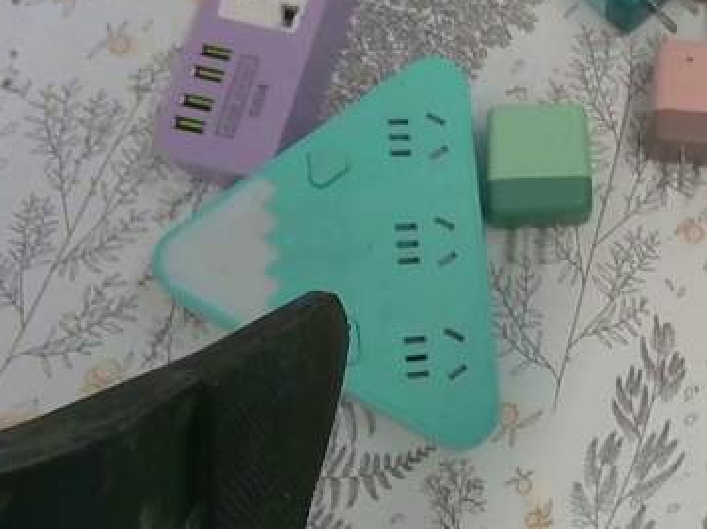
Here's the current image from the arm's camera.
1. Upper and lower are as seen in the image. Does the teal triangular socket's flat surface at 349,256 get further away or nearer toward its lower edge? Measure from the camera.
nearer
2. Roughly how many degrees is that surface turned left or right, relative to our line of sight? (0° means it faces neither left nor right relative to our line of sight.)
left by 3°
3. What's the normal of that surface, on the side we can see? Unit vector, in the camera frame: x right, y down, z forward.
[-0.05, -0.19, -0.98]
